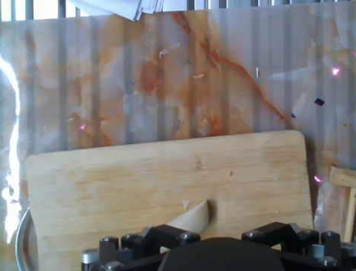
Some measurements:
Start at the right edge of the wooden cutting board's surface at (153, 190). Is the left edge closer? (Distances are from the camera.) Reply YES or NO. NO
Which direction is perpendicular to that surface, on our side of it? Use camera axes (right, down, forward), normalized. x=-0.13, y=0.00, z=-0.99
